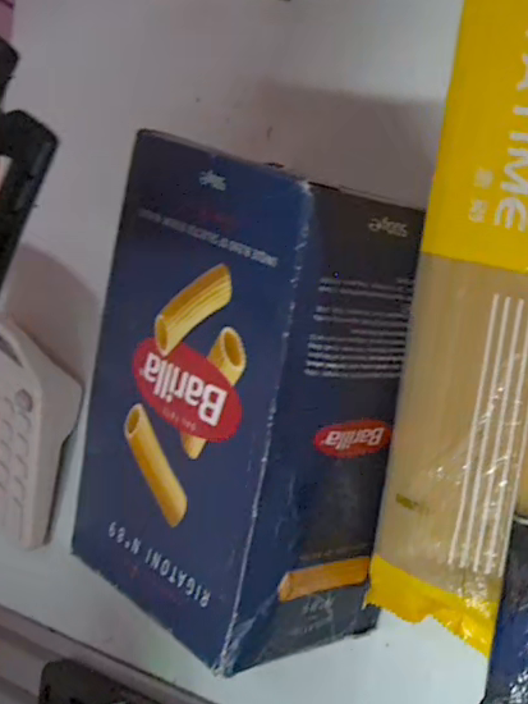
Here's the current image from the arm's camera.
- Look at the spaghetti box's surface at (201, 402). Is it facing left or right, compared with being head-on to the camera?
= Left.
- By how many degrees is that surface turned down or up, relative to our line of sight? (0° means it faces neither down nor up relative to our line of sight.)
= 3° down.
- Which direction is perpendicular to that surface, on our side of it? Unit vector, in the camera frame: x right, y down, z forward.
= x=-0.86, y=-0.01, z=-0.51
